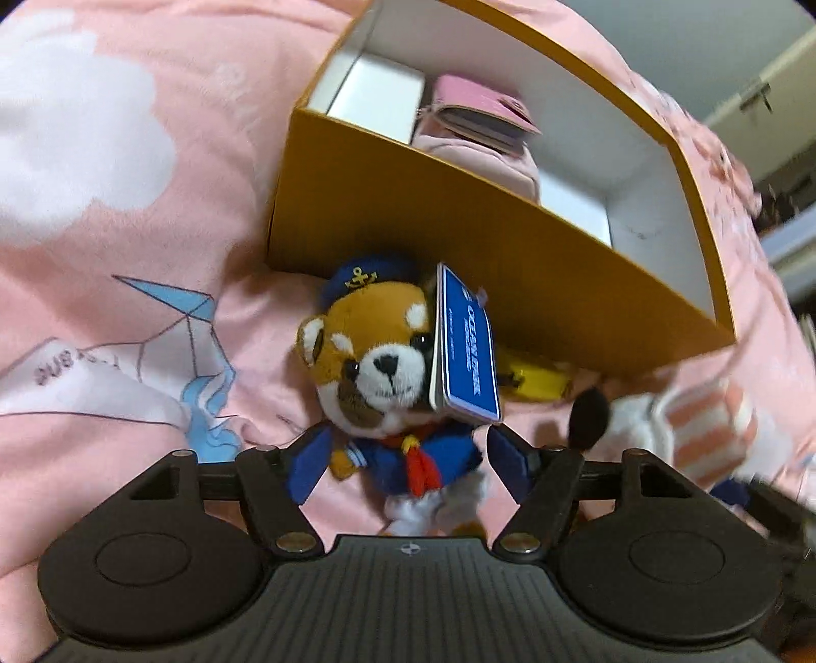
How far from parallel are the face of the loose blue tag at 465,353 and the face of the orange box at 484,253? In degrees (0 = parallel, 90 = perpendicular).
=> 79°
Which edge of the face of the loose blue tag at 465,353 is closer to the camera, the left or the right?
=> The left edge
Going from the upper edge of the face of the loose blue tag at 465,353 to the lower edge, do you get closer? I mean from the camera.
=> Yes
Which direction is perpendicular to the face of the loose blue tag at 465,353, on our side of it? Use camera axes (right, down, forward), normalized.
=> x=0.75, y=-0.35, z=-0.56
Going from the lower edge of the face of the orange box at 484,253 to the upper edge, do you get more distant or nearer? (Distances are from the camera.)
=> Nearer
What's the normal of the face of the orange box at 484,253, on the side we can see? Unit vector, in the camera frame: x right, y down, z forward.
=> x=-0.14, y=0.90, z=-0.41
